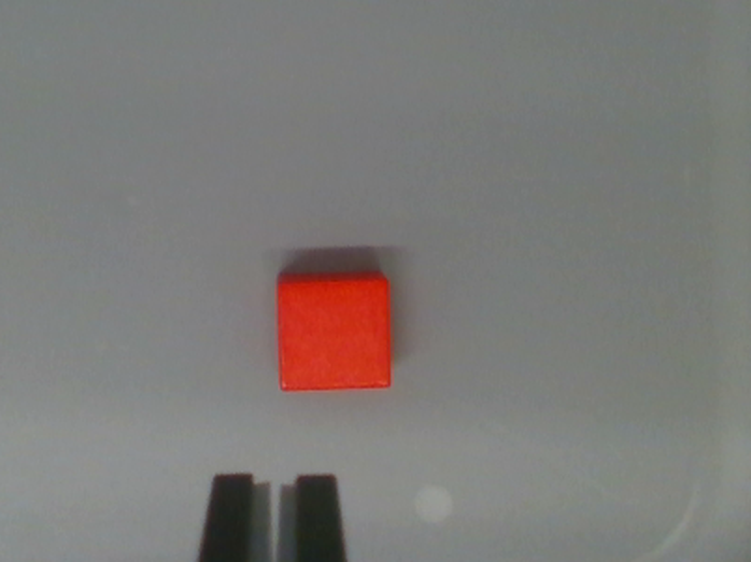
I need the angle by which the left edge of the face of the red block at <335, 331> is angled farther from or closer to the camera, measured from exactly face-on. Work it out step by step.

Normal (right, down, forward): (0.17, 0.13, -0.98)
Result: 8 deg closer

